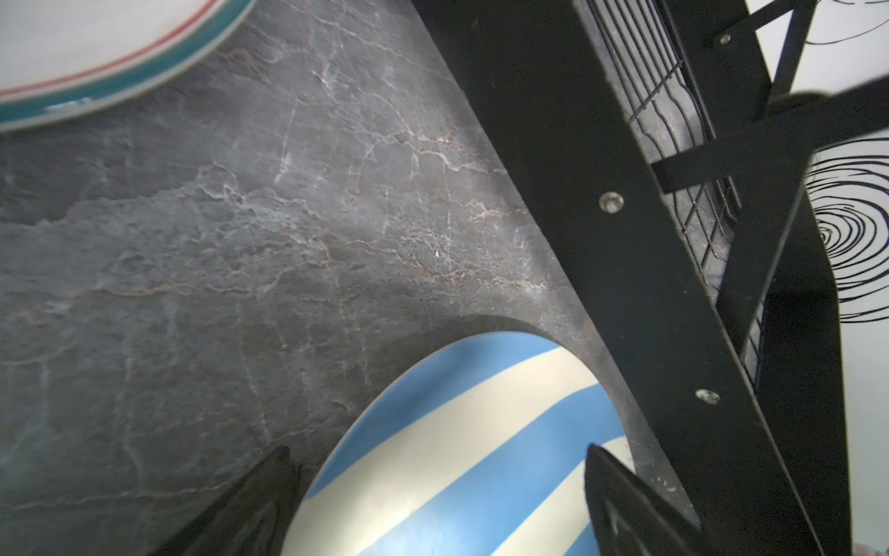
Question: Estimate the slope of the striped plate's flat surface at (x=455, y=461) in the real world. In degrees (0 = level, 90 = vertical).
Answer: 1 deg.

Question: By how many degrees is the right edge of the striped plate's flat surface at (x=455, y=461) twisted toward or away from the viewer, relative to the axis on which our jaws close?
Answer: Away by 33 deg.

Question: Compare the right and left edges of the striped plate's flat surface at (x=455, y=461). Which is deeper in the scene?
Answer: Right.

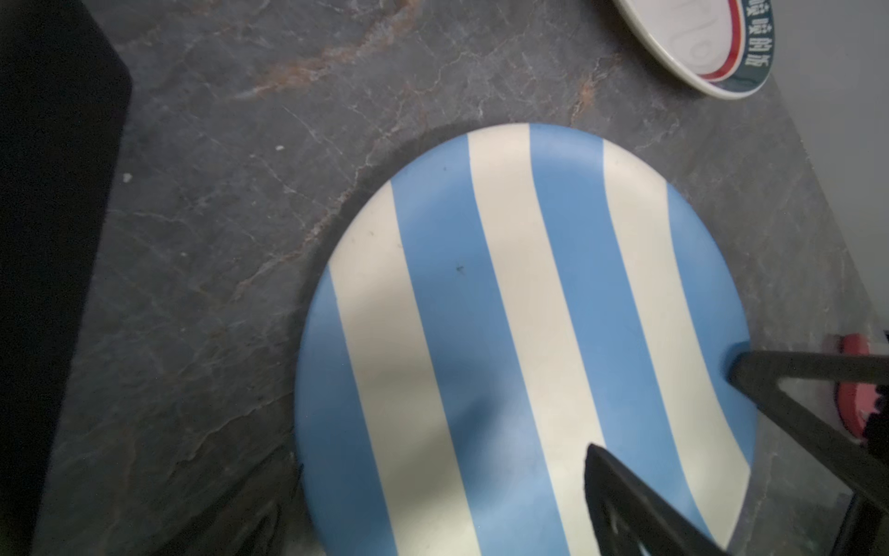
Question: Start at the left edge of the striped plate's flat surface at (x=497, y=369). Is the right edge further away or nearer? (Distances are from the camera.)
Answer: Further away.

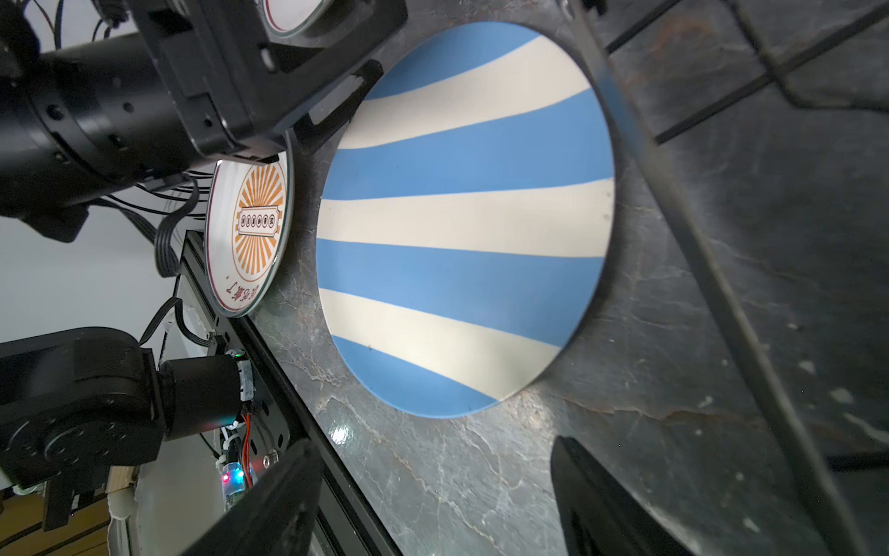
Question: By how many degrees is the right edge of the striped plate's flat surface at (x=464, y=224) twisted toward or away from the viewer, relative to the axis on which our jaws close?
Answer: Toward by 39 deg.

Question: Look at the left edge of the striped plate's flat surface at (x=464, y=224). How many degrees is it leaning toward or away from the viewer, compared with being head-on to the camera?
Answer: Away by 34 deg.

